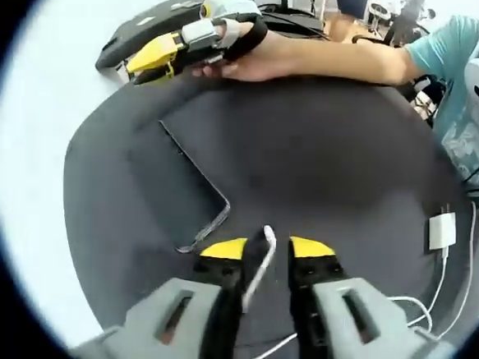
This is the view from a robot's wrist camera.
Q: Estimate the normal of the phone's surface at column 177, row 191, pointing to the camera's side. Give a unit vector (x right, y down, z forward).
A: [-0.14, -0.32, -0.94]
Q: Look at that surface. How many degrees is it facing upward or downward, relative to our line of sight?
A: 17 degrees up
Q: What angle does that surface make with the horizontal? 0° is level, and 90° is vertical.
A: 1 degree
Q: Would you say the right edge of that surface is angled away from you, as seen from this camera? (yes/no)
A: No
